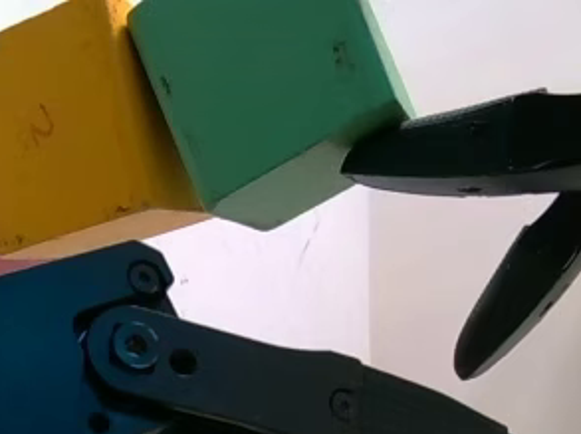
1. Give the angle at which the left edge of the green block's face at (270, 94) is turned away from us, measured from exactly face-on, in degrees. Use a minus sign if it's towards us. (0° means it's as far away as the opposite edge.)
8
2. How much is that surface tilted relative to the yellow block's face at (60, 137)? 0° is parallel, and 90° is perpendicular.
12 degrees
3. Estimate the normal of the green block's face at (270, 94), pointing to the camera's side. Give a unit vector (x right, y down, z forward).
(-0.11, 0.01, -0.99)
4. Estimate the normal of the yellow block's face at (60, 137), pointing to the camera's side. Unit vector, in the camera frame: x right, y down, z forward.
(-0.31, -0.03, -0.95)
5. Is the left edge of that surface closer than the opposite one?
no
